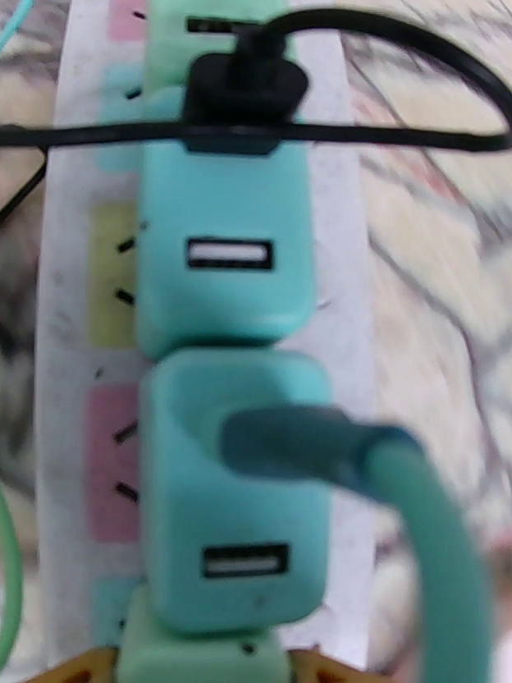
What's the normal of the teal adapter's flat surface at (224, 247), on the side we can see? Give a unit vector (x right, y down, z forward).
[0.21, -0.10, -0.97]
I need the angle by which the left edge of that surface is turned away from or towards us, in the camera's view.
9° towards us
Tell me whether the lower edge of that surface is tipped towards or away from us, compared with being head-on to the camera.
towards us
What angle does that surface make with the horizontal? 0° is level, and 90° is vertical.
3°
